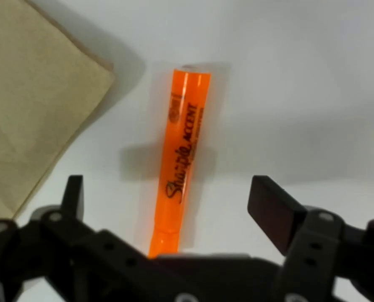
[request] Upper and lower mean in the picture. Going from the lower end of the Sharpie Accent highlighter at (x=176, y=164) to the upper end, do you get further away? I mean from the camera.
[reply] no
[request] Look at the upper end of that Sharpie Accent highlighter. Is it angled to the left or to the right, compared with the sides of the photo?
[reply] to the right
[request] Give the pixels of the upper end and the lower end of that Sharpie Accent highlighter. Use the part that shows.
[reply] (x=192, y=70) and (x=160, y=259)
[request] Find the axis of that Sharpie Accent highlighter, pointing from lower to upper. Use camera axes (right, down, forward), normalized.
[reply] [0.16, -0.92, -0.35]
